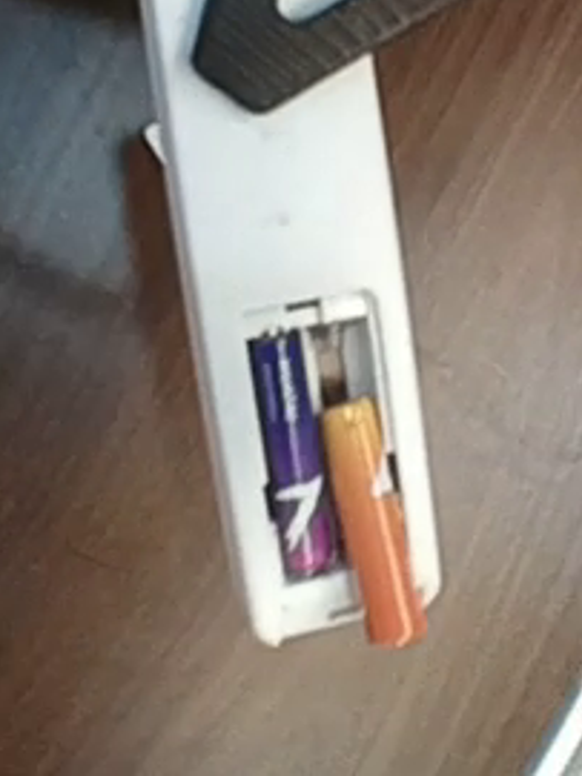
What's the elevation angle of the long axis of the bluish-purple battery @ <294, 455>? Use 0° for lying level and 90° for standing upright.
12°.

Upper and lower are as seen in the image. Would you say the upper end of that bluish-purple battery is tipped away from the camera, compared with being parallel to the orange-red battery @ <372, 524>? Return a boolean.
False

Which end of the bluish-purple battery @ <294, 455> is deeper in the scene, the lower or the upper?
The lower end.

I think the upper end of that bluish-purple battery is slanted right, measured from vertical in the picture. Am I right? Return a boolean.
False

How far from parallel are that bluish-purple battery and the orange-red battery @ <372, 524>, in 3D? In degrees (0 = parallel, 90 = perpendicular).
12°.

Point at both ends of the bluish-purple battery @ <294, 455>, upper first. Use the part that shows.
<276, 333> and <313, 576>

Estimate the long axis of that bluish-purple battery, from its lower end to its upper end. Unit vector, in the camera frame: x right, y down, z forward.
[-0.14, -0.95, -0.27]

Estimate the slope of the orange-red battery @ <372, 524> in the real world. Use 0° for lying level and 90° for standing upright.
0°.

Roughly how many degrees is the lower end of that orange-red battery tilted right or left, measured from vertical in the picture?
14° right.

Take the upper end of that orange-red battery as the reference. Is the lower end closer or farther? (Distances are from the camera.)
Farther.

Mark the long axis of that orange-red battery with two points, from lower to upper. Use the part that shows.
<401, 645> and <342, 402>

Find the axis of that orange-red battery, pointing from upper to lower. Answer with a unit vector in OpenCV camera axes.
[0.23, 0.97, 0.08]

